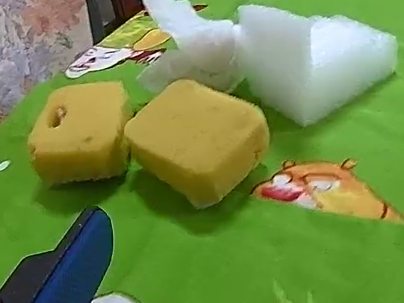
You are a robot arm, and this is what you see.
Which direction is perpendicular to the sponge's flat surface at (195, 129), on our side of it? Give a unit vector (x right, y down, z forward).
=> x=-0.37, y=-0.62, z=-0.70
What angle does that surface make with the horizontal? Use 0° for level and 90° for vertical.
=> 11°
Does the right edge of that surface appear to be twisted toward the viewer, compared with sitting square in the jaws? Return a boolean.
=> true
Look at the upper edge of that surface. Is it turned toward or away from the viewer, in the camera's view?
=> away from the viewer
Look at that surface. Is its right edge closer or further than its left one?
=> closer
